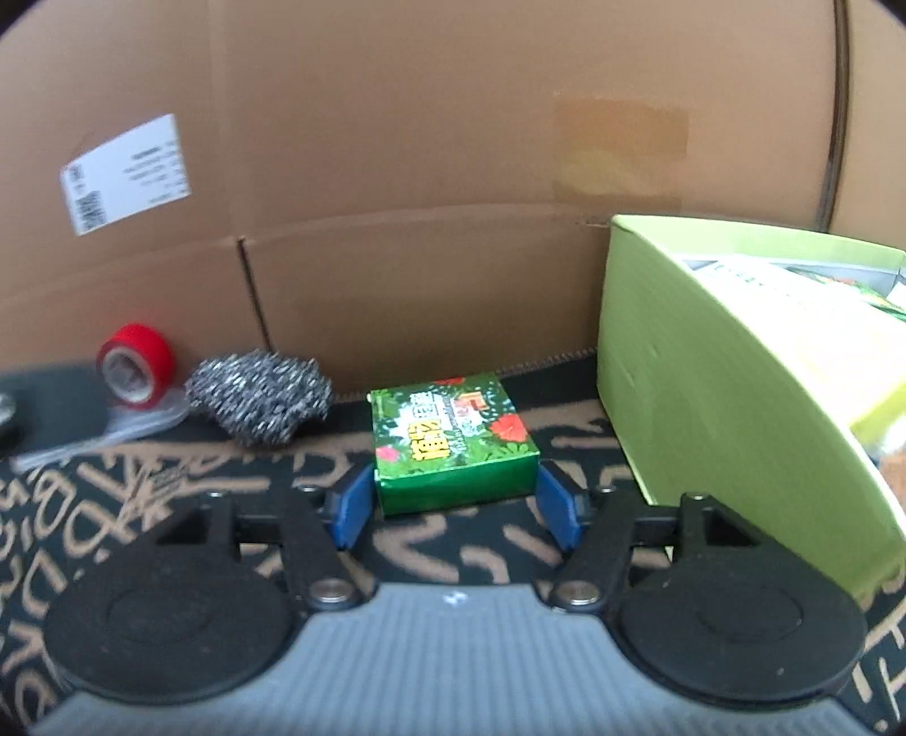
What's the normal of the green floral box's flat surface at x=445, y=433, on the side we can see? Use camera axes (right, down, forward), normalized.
[-0.06, -0.80, -0.59]
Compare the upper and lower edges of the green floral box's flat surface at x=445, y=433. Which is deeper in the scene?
Upper.
